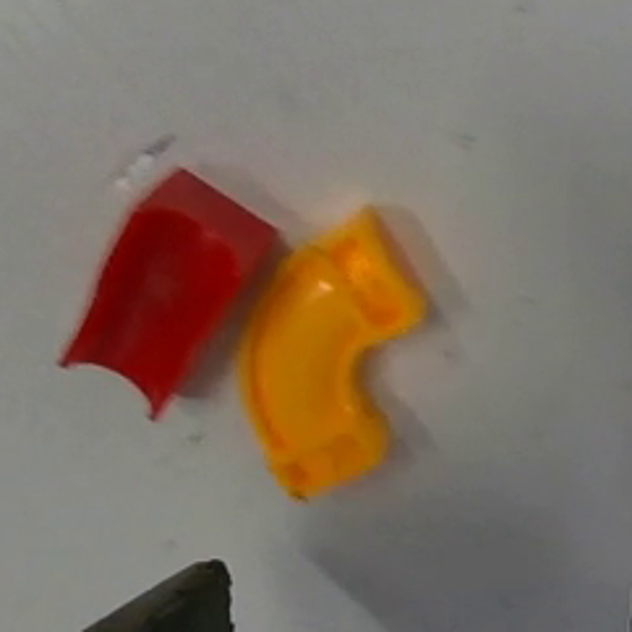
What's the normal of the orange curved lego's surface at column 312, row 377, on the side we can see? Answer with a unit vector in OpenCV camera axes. [-0.16, 0.37, -0.92]
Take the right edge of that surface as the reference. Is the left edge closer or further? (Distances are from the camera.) further
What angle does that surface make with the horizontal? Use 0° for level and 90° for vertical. 2 degrees
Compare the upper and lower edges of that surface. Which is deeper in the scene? the lower edge
